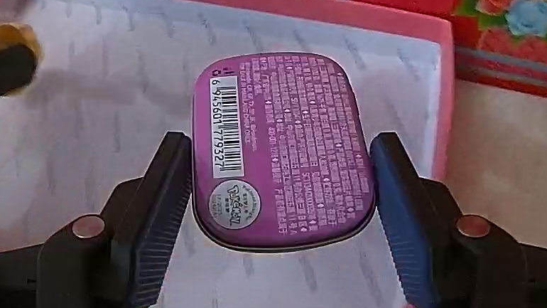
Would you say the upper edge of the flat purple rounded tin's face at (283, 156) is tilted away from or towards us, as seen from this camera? Away from us.
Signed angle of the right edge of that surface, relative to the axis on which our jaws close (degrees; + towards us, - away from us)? 1
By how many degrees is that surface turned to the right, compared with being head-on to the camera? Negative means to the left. -1
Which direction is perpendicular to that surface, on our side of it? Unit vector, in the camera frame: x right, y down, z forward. x=-0.04, y=-0.36, z=-0.93
